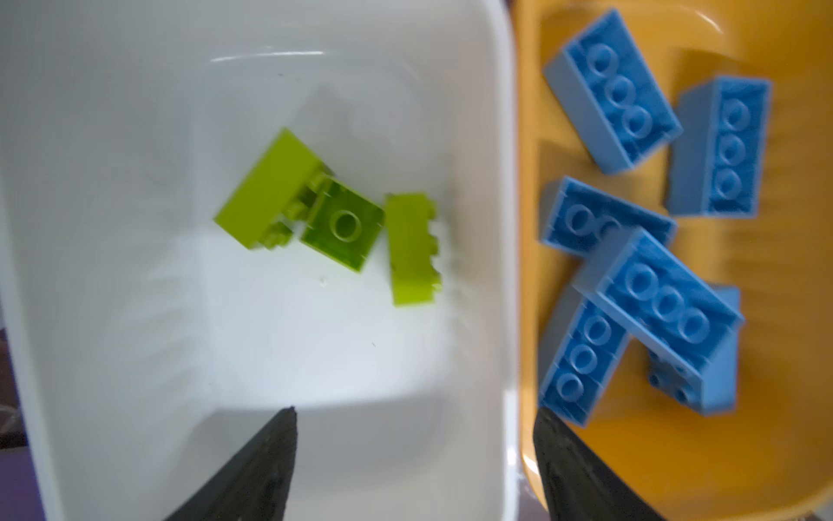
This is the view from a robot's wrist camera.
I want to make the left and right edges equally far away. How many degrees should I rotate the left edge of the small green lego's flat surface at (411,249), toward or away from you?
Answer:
turn it away from me by 5 degrees
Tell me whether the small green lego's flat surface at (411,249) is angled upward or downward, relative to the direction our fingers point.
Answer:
upward
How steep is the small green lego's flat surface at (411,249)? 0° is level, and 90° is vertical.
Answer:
1 degree
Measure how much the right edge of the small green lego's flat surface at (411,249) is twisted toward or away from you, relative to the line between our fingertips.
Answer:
away from me by 5 degrees
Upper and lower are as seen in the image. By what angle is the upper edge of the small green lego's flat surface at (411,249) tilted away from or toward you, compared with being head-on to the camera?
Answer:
toward me by 5 degrees
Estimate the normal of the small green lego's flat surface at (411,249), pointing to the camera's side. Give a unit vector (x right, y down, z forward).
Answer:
[0.10, 0.12, -0.99]
